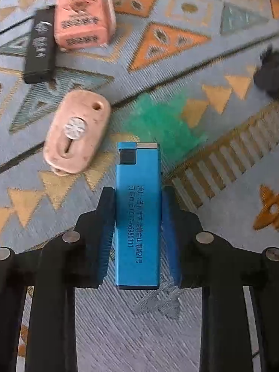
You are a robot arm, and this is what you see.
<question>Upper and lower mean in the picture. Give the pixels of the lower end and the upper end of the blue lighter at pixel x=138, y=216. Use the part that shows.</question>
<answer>x=138, y=289 and x=137, y=142</answer>
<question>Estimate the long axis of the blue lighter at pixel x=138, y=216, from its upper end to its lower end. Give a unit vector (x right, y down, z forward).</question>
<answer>[0.01, 0.99, -0.15]</answer>
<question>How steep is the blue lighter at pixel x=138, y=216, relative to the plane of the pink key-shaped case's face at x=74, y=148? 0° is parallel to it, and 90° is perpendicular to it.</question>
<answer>4 deg</answer>
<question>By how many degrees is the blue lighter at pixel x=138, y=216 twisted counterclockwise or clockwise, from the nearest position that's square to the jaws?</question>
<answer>0 deg</answer>
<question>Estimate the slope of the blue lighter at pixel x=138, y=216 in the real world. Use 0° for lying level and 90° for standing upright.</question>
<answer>2 deg</answer>
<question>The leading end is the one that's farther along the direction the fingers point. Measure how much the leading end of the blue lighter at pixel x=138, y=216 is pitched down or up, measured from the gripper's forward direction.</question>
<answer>up by 53 deg</answer>
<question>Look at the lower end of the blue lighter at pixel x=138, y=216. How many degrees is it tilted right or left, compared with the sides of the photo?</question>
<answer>0 deg</answer>
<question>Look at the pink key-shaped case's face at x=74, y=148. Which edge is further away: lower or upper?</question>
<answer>upper</answer>
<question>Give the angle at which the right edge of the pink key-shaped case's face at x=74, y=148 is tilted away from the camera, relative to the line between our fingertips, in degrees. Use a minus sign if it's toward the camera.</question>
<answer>3</answer>
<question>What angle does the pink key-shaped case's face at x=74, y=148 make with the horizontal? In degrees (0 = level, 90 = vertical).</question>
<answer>2 deg</answer>
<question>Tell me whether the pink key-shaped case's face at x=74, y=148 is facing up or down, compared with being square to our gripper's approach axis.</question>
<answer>up</answer>
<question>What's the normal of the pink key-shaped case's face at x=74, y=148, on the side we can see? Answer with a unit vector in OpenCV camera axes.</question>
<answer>[0.08, -0.09, -0.99]</answer>
